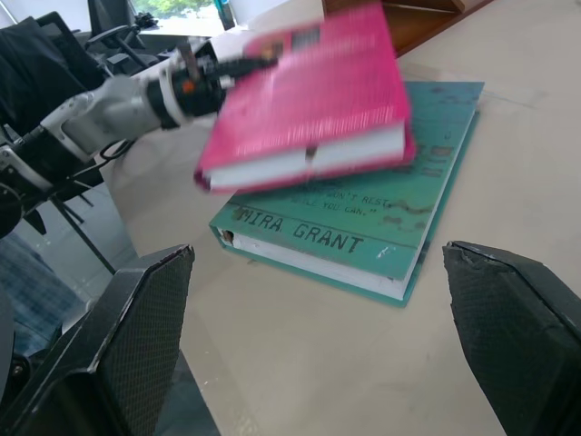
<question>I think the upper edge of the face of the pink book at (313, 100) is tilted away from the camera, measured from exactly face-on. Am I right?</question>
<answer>yes</answer>
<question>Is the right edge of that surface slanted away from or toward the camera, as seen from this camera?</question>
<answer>toward</answer>
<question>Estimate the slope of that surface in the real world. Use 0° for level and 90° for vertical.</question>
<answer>2°</answer>
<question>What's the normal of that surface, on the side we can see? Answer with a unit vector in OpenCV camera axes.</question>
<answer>(-0.30, -0.65, -0.69)</answer>
